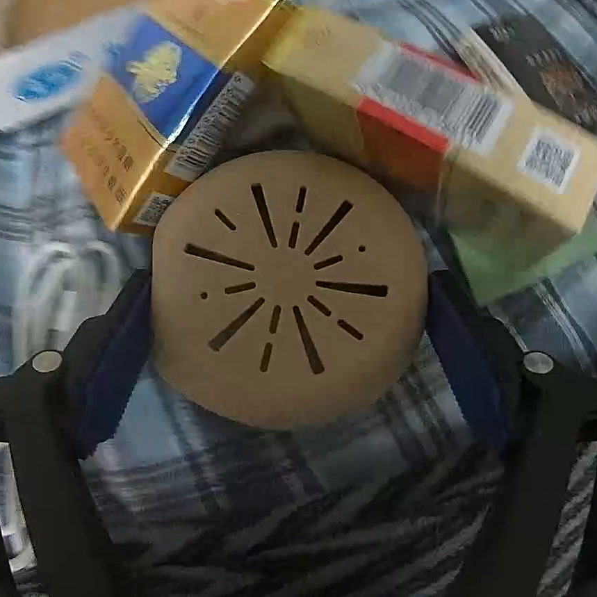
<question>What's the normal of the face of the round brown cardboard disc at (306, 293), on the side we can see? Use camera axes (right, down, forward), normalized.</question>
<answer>[0.00, -0.21, -0.98]</answer>
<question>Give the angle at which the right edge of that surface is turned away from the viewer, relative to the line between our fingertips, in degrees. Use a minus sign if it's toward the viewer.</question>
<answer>-2</answer>
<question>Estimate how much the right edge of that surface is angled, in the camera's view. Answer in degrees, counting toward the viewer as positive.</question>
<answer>-1</answer>
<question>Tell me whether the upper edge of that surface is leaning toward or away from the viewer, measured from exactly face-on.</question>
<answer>away</answer>
